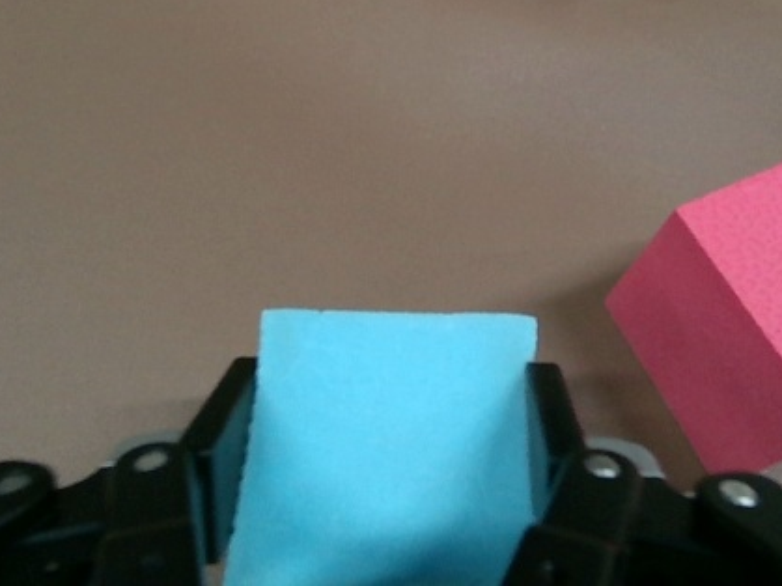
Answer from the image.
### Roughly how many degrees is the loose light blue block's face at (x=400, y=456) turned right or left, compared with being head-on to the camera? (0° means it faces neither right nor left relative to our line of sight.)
right by 2°

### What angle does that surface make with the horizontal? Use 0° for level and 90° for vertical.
4°

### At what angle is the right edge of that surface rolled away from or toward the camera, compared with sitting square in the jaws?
away from the camera by 5°

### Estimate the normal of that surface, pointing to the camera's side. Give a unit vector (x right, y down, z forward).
(0.02, -0.33, -0.94)

